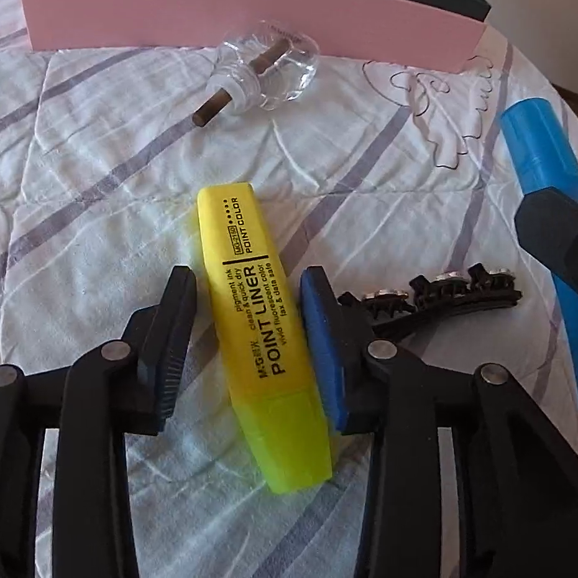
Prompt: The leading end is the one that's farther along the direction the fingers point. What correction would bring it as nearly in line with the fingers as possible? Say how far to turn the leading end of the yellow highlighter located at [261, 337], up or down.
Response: Turn it 36 degrees down.

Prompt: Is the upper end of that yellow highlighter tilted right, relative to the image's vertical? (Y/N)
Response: N

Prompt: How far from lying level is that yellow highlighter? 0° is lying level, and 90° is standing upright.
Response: 3 degrees.

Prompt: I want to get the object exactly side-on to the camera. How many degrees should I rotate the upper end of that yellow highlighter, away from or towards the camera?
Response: Turn it 17 degrees towards the camera.

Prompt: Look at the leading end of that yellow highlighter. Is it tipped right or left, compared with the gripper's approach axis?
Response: Left.

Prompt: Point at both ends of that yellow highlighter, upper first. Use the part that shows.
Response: [222, 183] and [302, 488]

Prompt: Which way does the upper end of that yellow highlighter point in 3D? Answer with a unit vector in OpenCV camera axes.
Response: [-0.28, -0.90, 0.34]

